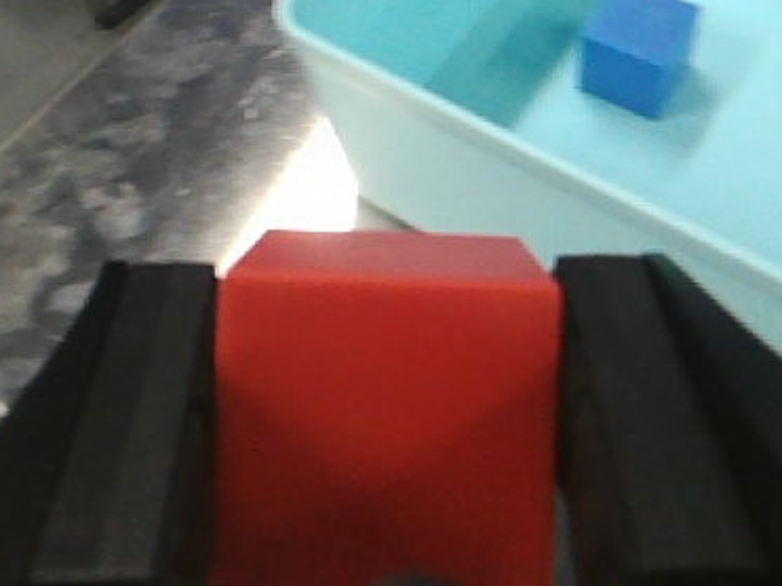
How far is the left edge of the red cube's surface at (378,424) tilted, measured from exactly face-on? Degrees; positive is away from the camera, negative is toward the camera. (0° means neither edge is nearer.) 0
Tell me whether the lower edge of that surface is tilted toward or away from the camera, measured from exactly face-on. Away from the camera
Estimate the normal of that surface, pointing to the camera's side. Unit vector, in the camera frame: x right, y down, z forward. [0.01, 0.28, -0.96]
